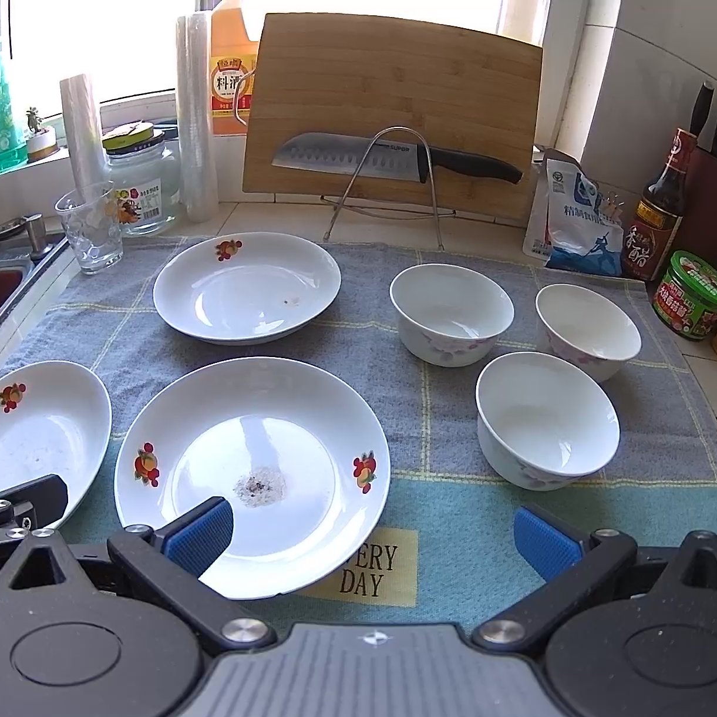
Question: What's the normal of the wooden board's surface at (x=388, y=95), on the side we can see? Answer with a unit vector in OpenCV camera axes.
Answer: [-0.02, 0.34, -0.94]

